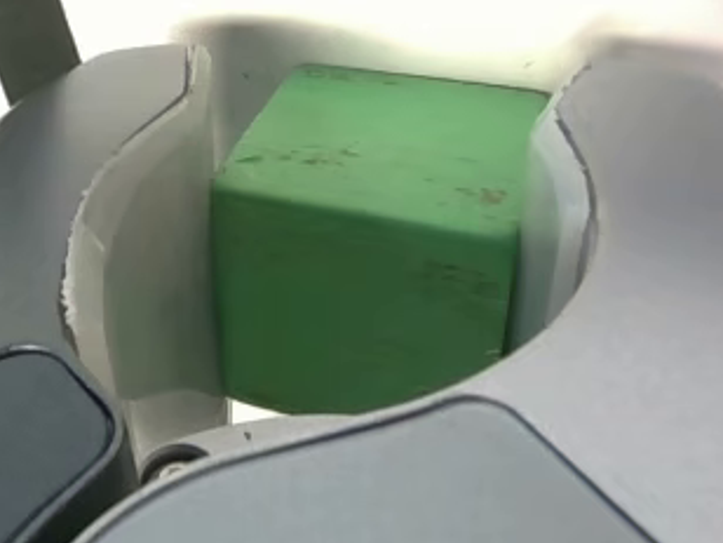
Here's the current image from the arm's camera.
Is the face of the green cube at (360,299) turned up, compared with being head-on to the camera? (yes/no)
No
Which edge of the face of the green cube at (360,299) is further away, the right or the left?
Left
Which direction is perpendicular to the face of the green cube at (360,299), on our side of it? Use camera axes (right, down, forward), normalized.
x=-0.20, y=0.49, z=-0.85
